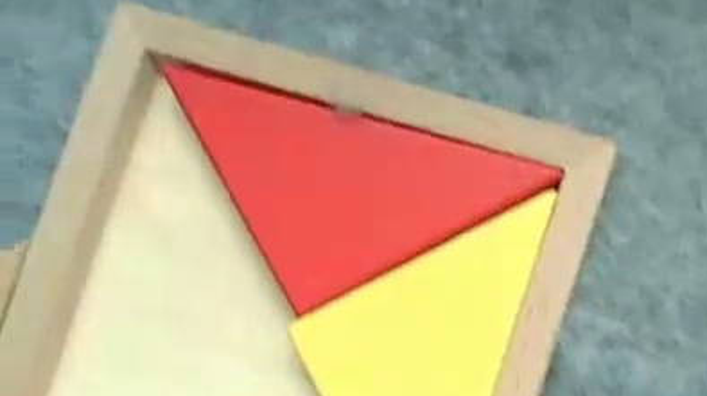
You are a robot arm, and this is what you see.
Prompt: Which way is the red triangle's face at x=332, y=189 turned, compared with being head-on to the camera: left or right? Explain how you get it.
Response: Normal (right, down, forward): x=-0.28, y=-0.28, z=-0.92
Result: Left

